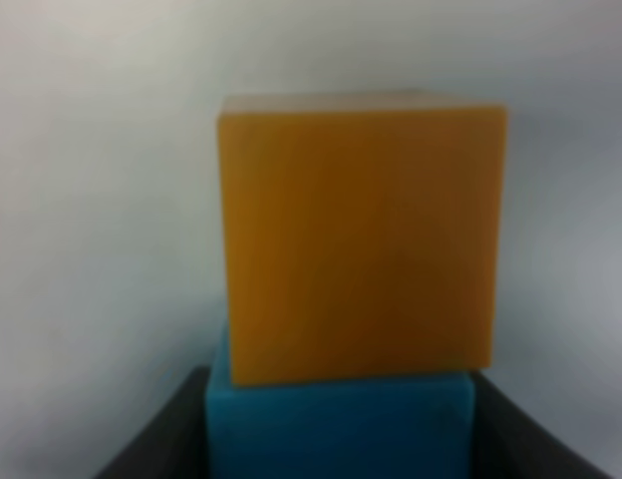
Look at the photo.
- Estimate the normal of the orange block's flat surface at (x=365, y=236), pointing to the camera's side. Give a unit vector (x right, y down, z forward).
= [0.11, 0.32, -0.94]
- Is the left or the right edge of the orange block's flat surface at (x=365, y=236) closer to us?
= The left edge
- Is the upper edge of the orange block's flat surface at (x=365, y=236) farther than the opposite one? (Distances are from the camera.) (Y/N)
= N
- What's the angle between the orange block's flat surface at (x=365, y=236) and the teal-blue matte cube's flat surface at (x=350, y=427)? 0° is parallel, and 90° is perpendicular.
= 1 deg
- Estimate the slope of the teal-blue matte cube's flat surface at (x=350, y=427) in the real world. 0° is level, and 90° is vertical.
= 4 deg
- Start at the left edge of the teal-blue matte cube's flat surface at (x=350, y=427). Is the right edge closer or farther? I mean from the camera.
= Farther
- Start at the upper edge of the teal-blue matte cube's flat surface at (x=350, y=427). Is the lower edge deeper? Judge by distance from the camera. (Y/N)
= Y
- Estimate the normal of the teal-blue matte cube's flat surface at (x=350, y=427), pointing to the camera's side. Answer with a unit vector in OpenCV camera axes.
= [0.09, 0.31, -0.95]
